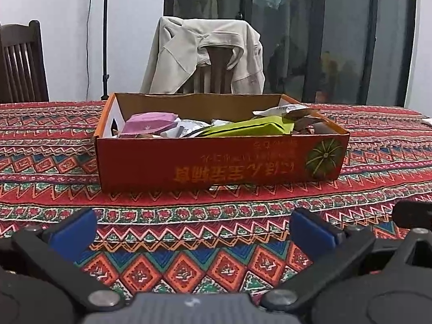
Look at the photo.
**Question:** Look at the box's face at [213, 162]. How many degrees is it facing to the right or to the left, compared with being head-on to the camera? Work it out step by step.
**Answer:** Normal (right, down, forward): x=0.23, y=0.48, z=-0.85
Result: 15° right.

